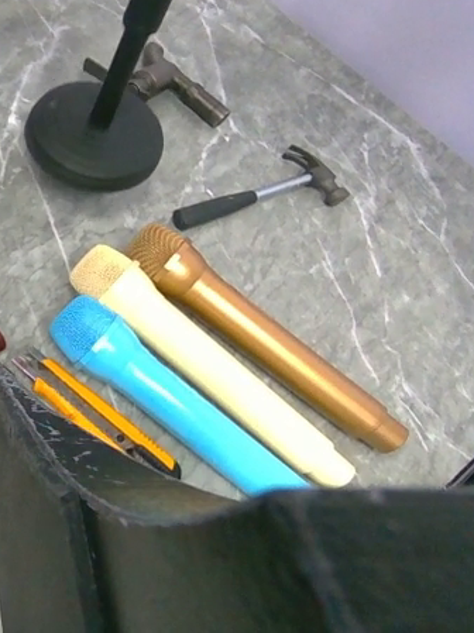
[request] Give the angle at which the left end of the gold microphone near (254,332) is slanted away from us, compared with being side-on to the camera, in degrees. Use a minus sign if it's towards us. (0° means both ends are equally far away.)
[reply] -18
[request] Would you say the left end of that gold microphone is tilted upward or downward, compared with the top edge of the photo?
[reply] Upward.
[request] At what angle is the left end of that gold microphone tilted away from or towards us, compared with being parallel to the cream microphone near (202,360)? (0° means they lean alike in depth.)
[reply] 2 deg towards us.
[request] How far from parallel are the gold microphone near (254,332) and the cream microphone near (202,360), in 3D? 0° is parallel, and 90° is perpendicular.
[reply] 4 deg.
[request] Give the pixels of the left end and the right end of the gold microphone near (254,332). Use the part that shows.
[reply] (135,238) and (398,446)
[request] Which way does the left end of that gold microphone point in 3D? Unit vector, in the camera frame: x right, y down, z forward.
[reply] [-0.72, -0.64, -0.27]
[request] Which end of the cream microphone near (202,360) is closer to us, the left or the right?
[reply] The left end.
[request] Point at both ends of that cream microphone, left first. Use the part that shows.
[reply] (86,255) and (342,485)
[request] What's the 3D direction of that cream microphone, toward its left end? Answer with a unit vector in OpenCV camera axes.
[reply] [-0.69, -0.68, -0.23]
